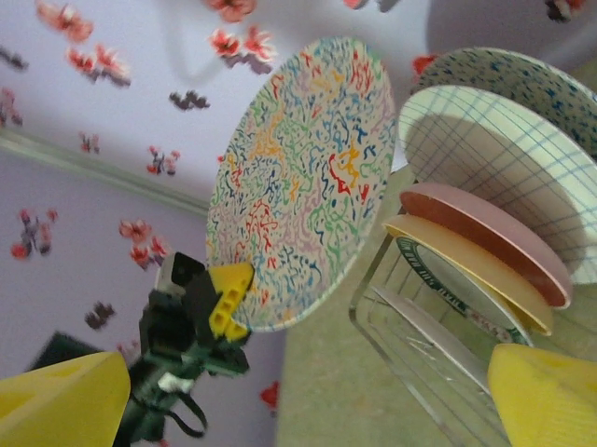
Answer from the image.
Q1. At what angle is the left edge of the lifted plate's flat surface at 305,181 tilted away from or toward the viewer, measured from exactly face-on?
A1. 54° away from the viewer.

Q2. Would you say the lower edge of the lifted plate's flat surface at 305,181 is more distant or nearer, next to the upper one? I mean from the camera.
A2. Nearer.

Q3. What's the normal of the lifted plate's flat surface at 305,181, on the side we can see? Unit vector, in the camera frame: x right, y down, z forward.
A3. x=-0.78, y=-0.23, z=-0.58

